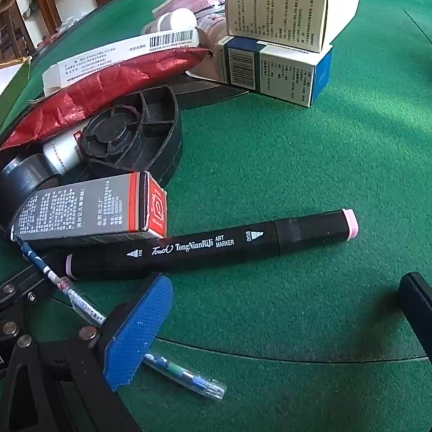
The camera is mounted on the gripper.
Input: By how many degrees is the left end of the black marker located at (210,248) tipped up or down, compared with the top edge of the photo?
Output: Down by 8°
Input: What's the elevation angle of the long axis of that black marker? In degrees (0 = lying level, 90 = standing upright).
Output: 1°
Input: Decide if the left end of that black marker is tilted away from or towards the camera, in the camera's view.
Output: Away
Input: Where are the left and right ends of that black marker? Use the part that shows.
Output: (64,264) and (357,223)
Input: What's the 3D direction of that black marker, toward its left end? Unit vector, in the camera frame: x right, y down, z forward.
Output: [-0.98, 0.15, 0.15]
